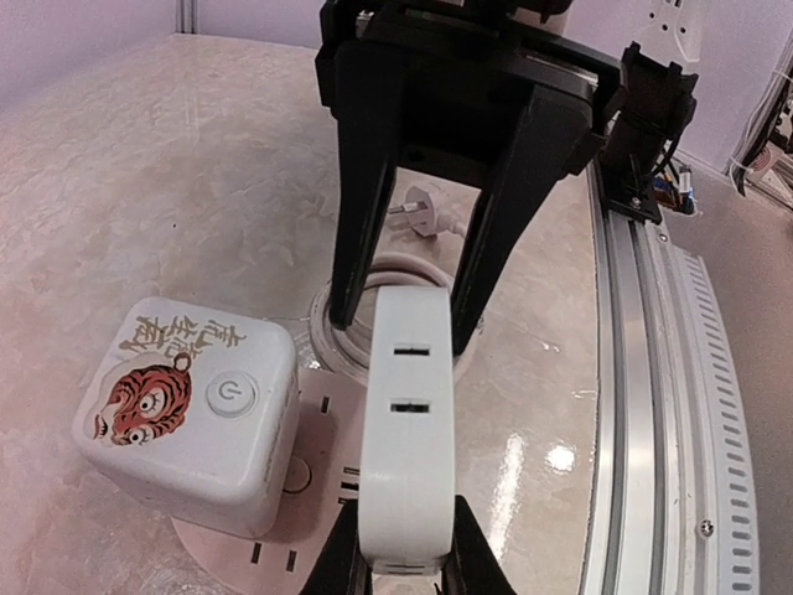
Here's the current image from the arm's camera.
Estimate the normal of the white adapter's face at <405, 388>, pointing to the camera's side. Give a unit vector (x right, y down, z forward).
[0.01, -0.65, -0.76]
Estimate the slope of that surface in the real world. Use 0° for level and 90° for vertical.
8 degrees
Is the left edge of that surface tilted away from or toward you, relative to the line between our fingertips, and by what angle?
2 degrees toward me
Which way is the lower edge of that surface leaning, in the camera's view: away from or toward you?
toward me
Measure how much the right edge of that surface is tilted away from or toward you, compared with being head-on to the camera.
2 degrees away from me
